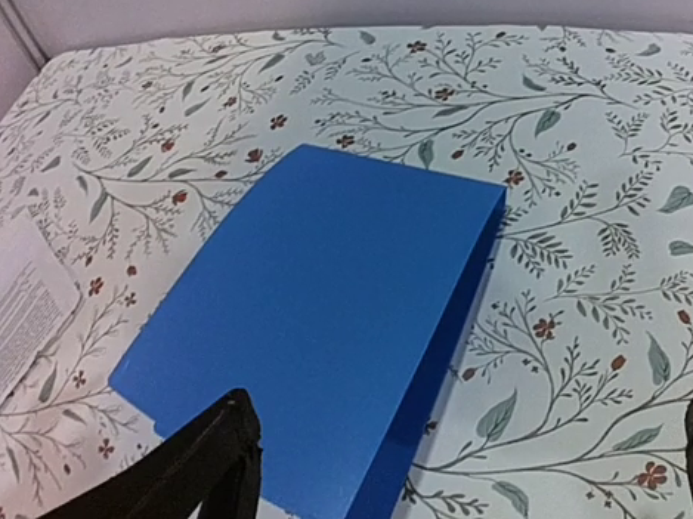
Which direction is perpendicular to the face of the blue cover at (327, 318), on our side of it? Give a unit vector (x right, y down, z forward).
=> [-0.24, -0.64, -0.73]
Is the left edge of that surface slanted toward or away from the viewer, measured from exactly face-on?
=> away from the viewer
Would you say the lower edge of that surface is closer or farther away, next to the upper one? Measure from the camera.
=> closer
